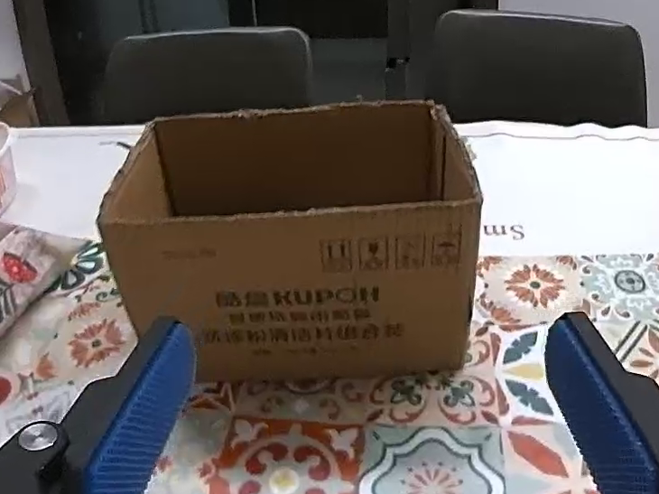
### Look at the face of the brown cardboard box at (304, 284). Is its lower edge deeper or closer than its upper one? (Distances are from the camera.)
Deeper

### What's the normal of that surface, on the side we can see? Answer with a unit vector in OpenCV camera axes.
[0.00, 0.61, -0.80]

